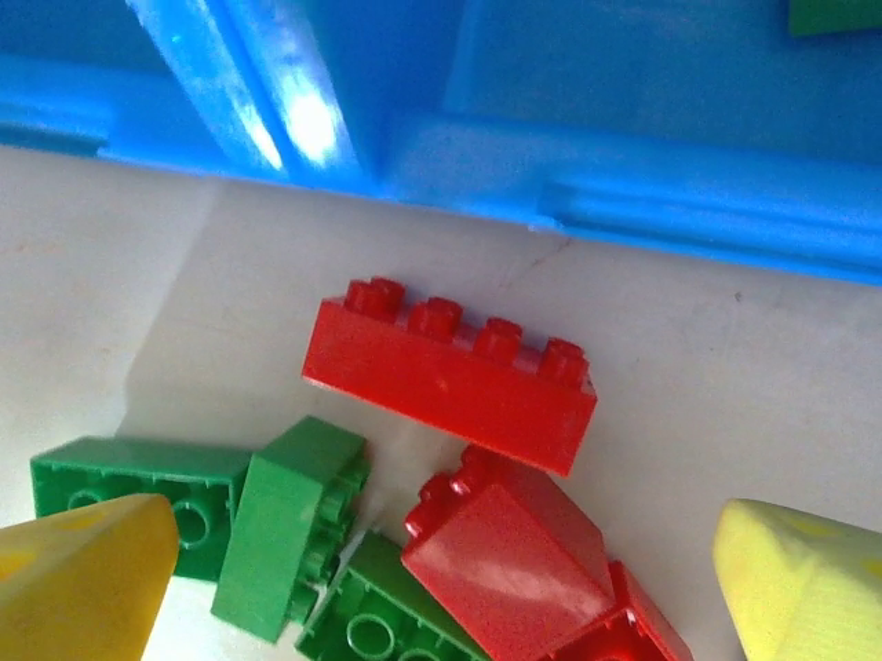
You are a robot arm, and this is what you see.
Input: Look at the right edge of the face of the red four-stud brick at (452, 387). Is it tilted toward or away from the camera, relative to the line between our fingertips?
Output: Toward
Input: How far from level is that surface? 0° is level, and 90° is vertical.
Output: 1°
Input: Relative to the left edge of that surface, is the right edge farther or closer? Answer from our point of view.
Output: Closer
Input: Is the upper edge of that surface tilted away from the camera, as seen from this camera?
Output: No
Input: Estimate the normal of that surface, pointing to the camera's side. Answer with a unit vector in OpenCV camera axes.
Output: [-0.20, 0.14, -0.97]
